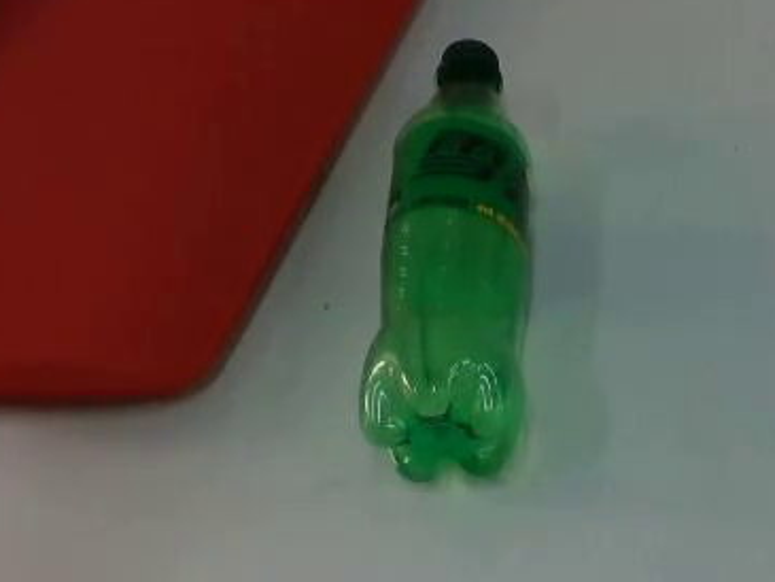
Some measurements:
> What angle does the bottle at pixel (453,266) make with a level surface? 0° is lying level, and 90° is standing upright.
3 degrees
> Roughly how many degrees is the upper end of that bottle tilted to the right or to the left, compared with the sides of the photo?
6 degrees to the right
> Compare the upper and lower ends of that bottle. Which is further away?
The upper end
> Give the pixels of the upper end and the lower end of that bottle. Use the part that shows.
(475,40) and (432,480)
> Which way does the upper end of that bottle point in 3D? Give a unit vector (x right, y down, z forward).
(0.11, -0.73, 0.67)
